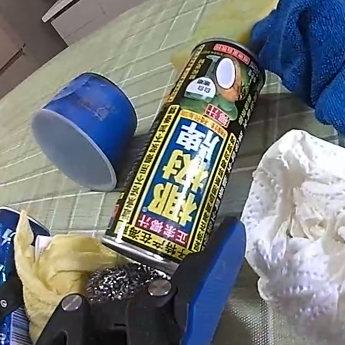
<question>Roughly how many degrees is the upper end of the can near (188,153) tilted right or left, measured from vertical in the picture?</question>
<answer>23 deg right</answer>
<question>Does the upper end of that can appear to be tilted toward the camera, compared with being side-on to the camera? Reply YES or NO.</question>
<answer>NO</answer>
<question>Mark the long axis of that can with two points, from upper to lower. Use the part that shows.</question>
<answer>(241,45) and (146,265)</answer>
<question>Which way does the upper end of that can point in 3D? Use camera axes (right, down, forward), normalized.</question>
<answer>x=0.39, y=-0.86, z=0.32</answer>
